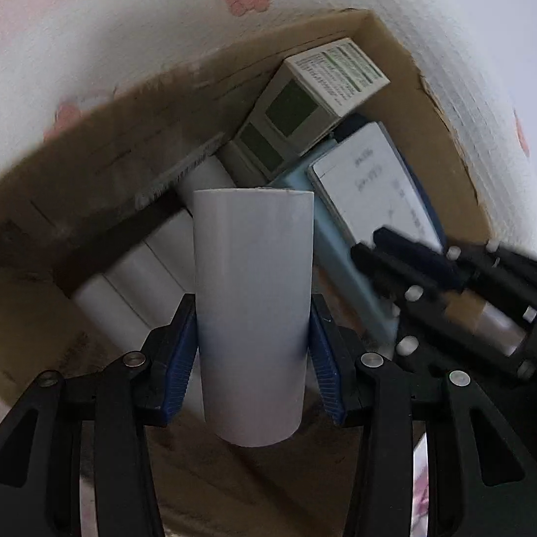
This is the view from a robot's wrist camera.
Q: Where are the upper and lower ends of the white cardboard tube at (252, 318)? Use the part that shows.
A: (254, 188) and (250, 446)
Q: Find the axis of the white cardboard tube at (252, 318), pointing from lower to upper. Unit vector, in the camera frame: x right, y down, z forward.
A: (0.02, -0.99, -0.12)
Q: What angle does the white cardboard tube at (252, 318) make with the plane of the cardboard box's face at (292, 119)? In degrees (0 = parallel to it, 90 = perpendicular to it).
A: 41 degrees
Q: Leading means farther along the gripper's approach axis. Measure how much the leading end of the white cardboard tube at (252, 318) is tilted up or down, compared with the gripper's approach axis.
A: 73 degrees up
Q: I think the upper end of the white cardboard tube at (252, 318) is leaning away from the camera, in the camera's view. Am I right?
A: No
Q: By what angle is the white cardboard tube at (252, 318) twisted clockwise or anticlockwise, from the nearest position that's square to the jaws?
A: 1 degree clockwise
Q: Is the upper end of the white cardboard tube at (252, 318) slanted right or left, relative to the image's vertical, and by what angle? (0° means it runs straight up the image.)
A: 1 degree right
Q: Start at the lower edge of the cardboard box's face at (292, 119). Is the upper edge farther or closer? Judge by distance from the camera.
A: Closer
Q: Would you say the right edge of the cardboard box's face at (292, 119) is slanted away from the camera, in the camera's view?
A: No
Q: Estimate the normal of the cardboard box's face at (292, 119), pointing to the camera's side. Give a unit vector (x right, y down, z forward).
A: (-0.56, 0.70, -0.44)
